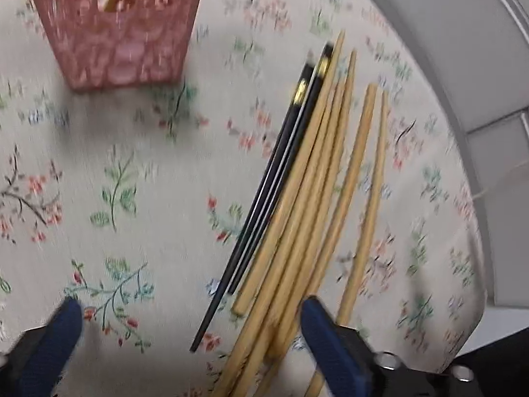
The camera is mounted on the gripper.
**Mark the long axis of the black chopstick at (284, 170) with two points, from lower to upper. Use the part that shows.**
(229, 294) and (330, 44)

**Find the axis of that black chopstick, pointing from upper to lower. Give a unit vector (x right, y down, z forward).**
[-0.38, 0.87, -0.32]

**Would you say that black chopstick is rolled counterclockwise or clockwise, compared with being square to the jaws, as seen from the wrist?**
clockwise

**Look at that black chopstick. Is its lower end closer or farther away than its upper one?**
closer

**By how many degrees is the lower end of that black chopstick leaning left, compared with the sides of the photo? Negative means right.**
22

